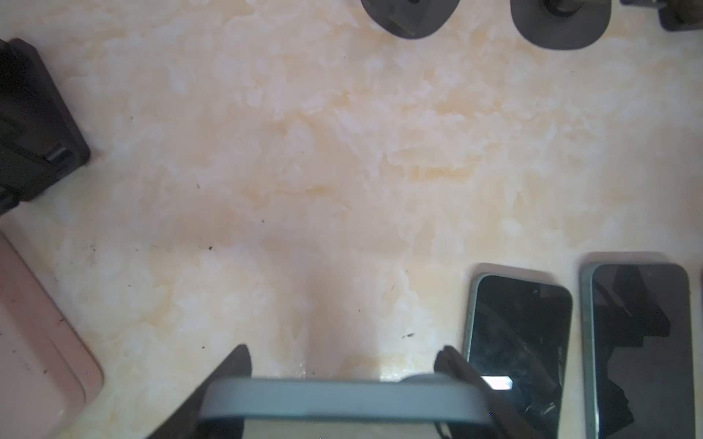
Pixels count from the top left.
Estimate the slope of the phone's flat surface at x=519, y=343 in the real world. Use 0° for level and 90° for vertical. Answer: 2 deg
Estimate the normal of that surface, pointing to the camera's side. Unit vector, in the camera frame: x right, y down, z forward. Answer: (0.01, -0.04, -1.00)
